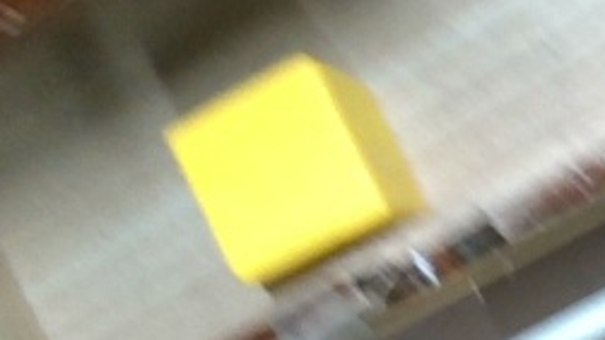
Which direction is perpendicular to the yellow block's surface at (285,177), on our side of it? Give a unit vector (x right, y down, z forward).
x=-0.38, y=-0.11, z=-0.92
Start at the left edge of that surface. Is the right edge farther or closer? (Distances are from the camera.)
closer
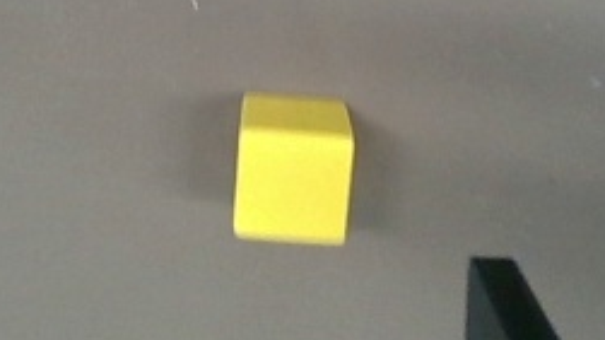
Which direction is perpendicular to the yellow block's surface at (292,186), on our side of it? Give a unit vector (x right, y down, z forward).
x=-0.01, y=0.39, z=-0.92
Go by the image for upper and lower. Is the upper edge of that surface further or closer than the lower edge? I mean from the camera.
closer
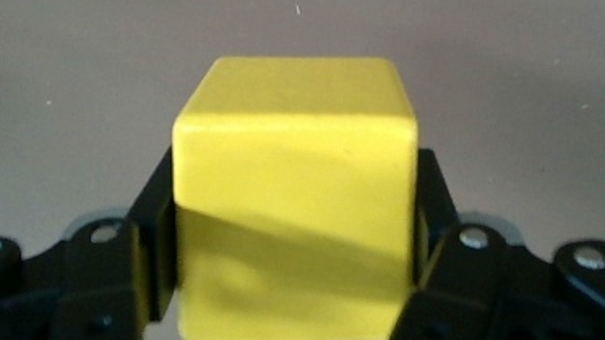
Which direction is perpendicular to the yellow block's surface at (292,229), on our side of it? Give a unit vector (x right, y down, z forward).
x=-0.02, y=0.40, z=-0.92
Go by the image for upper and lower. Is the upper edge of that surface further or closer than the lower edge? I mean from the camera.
closer
